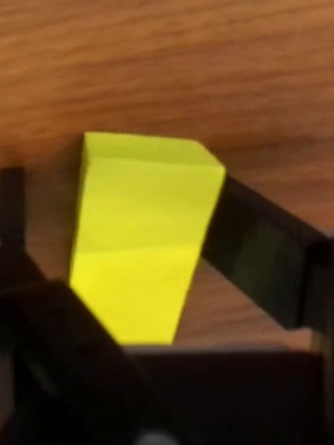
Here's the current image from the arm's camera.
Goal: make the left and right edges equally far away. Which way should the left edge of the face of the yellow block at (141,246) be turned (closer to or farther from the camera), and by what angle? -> turn it 8 degrees farther from the camera
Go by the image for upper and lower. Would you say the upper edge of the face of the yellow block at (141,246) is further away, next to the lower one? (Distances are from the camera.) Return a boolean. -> false
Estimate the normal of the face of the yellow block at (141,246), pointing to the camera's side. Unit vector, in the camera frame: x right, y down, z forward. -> [0.16, 0.46, -0.87]
